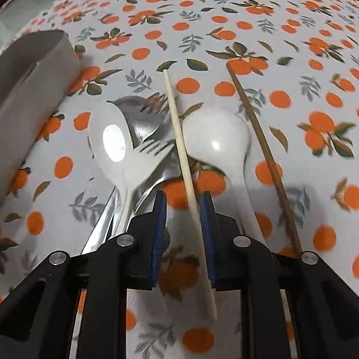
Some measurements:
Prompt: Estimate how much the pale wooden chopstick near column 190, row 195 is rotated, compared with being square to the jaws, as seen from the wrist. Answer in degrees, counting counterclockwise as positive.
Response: 13

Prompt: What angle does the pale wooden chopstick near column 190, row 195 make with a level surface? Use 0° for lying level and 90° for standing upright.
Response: 7 degrees

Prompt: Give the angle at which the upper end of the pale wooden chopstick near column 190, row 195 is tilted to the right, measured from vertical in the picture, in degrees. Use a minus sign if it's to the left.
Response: -11

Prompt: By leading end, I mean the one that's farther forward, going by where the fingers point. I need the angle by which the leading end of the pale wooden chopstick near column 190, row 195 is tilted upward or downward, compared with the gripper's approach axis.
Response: 52 degrees up

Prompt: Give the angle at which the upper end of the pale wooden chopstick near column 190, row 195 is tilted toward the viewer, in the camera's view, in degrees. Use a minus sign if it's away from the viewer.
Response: -13

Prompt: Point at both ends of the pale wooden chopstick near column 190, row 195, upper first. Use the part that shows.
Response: column 166, row 69 and column 214, row 320

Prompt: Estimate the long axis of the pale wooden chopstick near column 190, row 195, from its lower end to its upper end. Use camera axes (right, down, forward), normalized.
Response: [-0.17, -0.96, 0.24]

